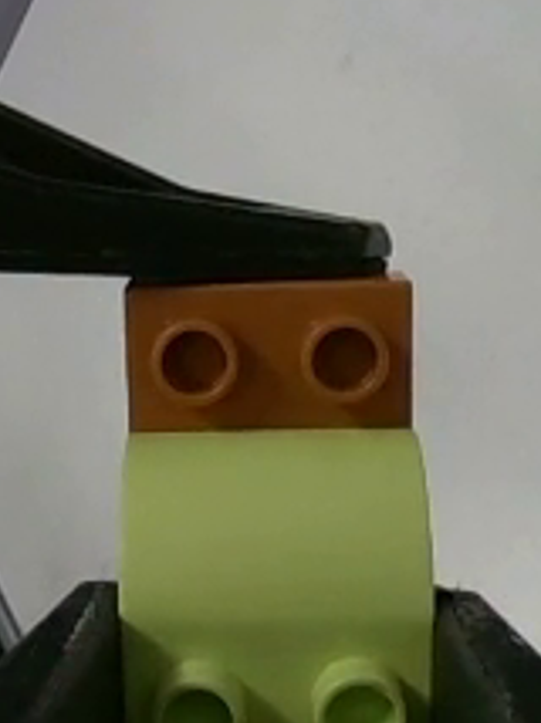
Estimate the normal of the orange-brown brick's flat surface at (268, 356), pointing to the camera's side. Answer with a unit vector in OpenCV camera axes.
x=-0.03, y=0.08, z=-1.00
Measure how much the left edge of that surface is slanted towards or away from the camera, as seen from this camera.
2° away
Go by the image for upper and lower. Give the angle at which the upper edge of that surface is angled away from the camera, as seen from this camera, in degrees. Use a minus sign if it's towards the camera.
-4
